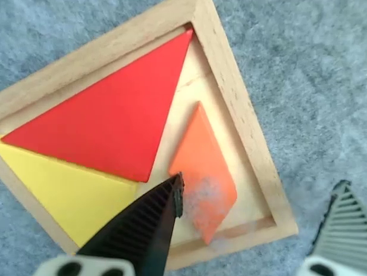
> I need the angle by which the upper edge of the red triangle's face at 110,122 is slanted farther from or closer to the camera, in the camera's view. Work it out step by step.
Normal (right, down, forward): x=-0.01, y=0.40, z=-0.91
Result: closer by 21 degrees
